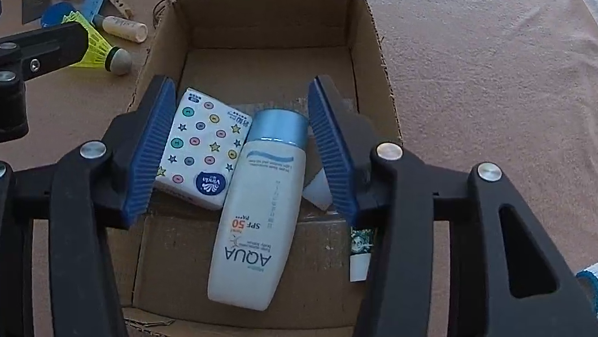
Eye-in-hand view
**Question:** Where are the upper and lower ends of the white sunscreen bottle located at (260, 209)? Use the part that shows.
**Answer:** (282, 109) and (235, 306)

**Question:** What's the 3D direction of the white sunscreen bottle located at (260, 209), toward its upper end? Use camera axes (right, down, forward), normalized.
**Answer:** (0.13, -0.91, 0.39)

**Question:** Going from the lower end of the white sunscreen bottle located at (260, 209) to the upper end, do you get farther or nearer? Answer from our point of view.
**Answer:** farther

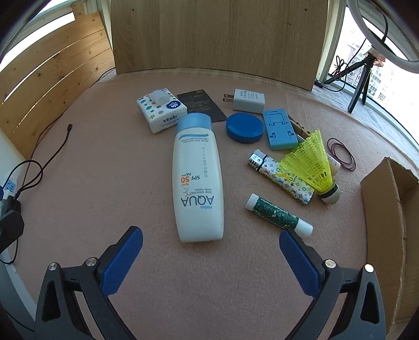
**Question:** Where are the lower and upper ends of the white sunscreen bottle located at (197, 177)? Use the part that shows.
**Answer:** (201, 241) and (194, 112)

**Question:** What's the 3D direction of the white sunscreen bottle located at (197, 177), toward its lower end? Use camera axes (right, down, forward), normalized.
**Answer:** (0.08, 0.86, -0.50)

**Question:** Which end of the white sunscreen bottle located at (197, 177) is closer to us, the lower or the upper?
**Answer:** lower

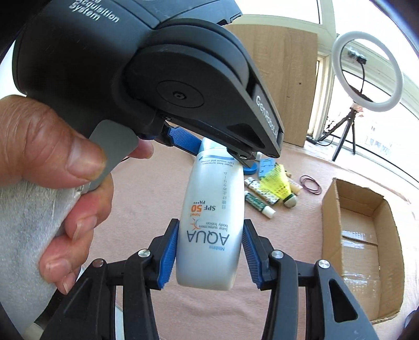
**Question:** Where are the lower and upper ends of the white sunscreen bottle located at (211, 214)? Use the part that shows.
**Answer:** (203, 289) and (219, 139)

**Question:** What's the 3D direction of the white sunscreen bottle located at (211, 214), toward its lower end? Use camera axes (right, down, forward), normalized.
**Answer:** (-0.10, 0.82, -0.56)

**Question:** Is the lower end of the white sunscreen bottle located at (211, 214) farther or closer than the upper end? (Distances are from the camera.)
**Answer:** closer

